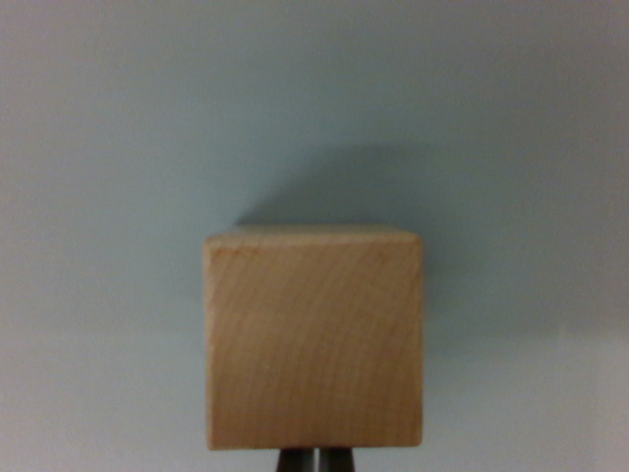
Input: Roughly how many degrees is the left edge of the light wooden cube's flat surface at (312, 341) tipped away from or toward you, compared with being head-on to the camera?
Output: 0°
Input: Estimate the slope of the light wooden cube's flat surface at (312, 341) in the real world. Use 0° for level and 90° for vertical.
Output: 2°
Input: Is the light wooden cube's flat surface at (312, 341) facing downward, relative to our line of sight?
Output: yes
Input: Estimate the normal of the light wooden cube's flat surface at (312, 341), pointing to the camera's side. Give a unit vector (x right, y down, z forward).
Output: [0.00, 0.08, -1.00]
